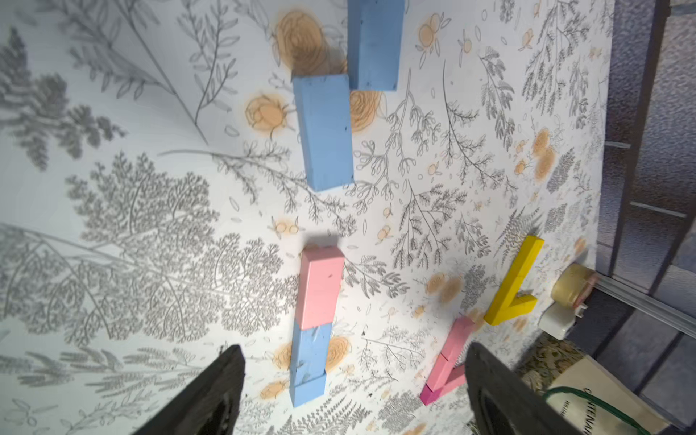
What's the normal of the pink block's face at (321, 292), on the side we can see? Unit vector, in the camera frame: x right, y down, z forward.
[0.46, 0.39, -0.80]
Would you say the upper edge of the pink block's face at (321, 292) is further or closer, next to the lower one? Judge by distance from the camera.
closer
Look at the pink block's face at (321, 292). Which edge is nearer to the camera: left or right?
left
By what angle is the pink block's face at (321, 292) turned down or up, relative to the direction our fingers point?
1 degree up
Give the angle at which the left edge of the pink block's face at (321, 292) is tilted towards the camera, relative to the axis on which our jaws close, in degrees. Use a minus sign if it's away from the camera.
28
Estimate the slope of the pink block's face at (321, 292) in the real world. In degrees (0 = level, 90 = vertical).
1 degree
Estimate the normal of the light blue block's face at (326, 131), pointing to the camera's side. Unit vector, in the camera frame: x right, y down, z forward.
[0.47, 0.40, -0.79]
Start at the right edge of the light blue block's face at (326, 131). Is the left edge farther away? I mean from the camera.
no
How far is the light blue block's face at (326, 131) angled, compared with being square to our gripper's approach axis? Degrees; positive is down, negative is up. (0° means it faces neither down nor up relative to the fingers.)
0
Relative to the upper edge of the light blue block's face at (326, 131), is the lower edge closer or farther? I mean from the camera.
farther
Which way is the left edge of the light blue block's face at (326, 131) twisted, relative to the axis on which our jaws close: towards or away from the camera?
towards
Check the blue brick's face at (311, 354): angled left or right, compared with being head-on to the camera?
right
